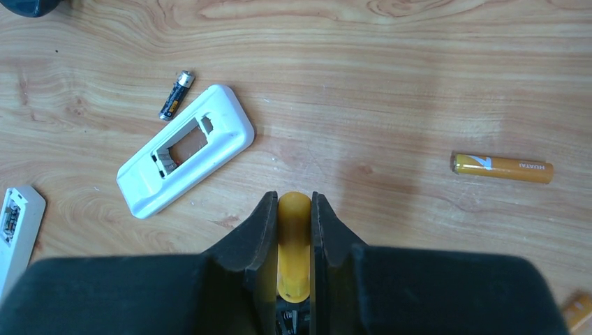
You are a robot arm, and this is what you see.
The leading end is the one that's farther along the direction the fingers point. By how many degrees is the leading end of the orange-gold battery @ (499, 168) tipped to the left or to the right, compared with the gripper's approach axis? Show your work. Ends: left (453, 163); right (553, 174)
Axis, right to left (right, down, forward): x=-0.94, y=-0.13, z=0.33
Fingers: x=0.00, y=-0.77, z=0.64
Result: 72° left
